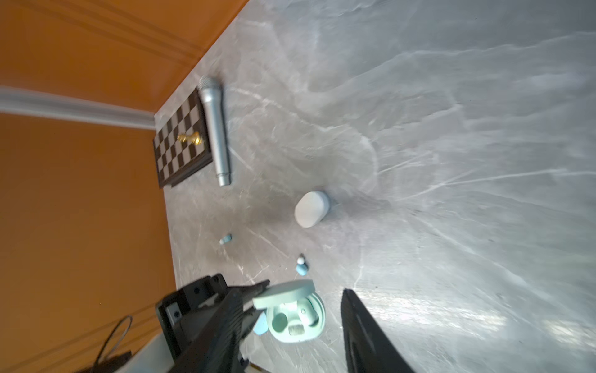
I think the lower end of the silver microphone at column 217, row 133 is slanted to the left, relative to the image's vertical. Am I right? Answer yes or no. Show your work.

Ends: lower column 225, row 185; upper column 208, row 76
Result: no

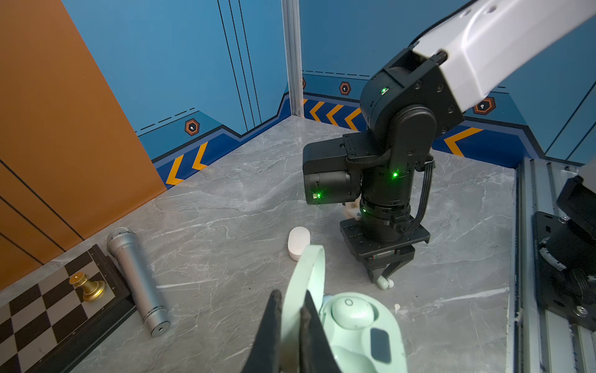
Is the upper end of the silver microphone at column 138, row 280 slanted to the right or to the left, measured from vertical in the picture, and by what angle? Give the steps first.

Ends: upper column 113, row 229; lower column 163, row 333
Result: 26° left

